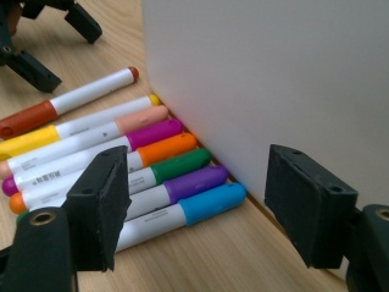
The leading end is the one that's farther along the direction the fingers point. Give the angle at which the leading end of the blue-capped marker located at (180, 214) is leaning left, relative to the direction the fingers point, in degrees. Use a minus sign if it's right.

-69

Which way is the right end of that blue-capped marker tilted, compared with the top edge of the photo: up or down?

up

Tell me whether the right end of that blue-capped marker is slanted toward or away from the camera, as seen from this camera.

away from the camera

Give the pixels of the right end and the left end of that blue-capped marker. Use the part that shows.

(245, 190) and (112, 239)

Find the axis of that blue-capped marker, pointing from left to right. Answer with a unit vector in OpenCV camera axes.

[0.90, -0.27, 0.36]

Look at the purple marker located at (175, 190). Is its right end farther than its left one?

yes

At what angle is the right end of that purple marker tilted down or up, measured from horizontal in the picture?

up by 21 deg

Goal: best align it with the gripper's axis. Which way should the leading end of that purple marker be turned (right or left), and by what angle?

turn it left by 69 deg

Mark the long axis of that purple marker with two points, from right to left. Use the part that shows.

(227, 170) and (122, 210)

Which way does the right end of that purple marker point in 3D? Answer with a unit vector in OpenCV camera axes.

[0.89, -0.31, 0.34]

